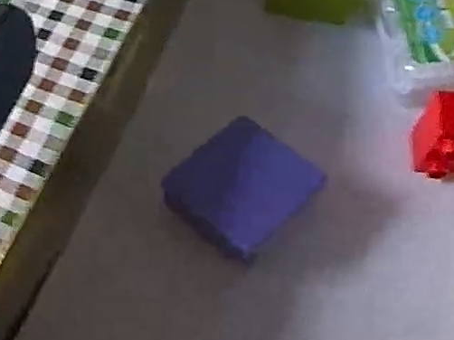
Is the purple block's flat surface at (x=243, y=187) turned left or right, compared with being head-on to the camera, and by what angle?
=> 5° right
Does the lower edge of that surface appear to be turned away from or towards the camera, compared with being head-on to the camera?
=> Towards
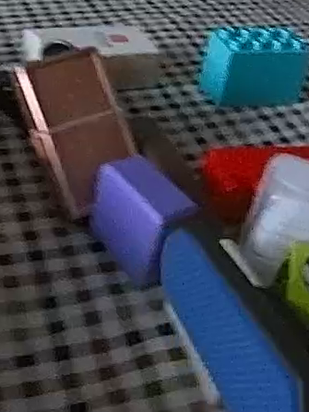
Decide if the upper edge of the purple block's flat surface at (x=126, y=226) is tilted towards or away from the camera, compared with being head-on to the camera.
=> Towards
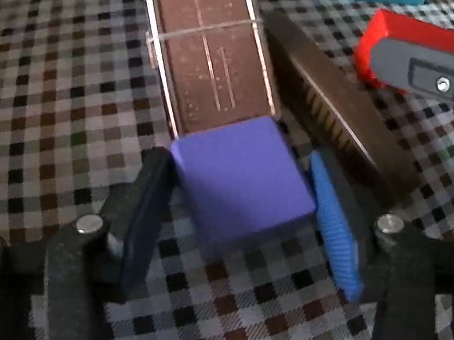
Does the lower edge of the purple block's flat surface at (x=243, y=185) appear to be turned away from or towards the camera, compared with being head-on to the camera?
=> Towards
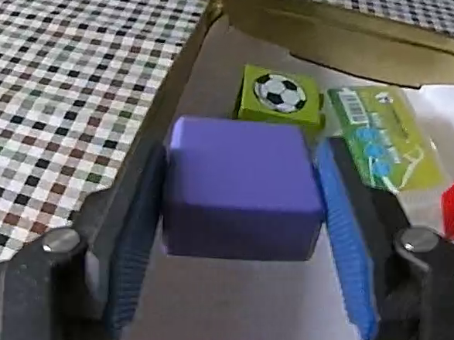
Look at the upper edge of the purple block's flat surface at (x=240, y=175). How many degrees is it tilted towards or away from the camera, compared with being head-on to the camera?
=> 45° away
